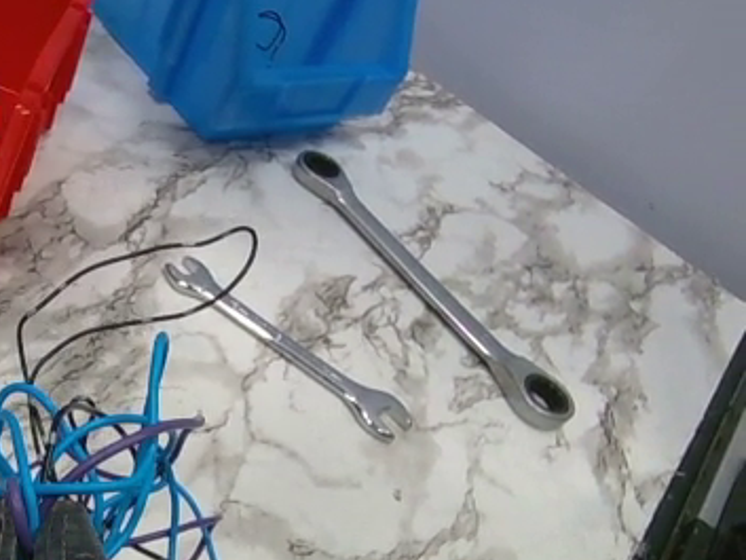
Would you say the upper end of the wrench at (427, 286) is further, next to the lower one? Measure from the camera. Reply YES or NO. YES
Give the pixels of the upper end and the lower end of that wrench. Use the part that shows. (300, 155) and (561, 425)
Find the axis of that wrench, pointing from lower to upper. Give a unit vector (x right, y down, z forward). [-0.64, -0.70, 0.32]
